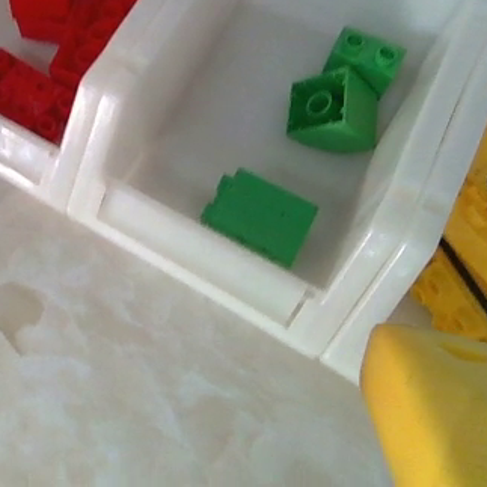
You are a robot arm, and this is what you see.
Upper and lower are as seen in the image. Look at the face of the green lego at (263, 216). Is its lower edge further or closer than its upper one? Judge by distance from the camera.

closer

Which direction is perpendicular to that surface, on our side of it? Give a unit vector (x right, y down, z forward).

(0.15, -0.28, -0.95)

